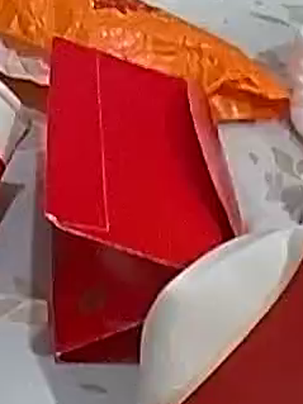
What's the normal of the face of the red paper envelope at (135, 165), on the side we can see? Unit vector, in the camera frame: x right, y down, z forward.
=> [0.39, -0.72, -0.57]
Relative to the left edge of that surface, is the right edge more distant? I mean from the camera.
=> yep
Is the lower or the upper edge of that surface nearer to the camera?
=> the lower edge
